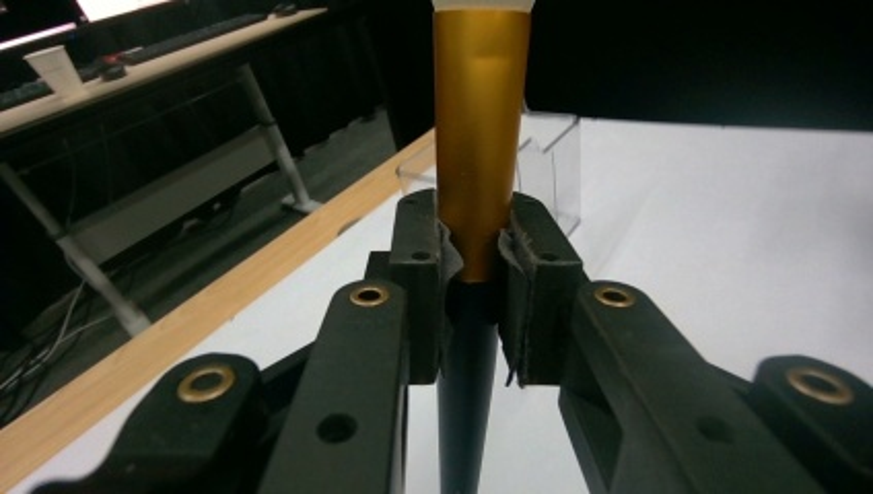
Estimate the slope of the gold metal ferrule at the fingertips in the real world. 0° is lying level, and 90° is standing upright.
75 degrees
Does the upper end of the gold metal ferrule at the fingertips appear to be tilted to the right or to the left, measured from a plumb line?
To the right
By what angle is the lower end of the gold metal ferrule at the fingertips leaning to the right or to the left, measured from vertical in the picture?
3 degrees to the left
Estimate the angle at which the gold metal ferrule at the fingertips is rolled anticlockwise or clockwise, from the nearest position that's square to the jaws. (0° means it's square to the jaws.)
0 degrees
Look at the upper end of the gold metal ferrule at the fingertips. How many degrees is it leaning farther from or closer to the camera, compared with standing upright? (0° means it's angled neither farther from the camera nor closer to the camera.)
8 degrees farther from the camera
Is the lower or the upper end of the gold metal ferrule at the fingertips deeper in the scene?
The lower end
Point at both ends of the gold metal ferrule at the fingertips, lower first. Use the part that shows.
[472, 281] and [484, 9]
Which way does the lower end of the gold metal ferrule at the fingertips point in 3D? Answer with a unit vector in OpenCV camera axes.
(0.00, 0.88, 0.47)
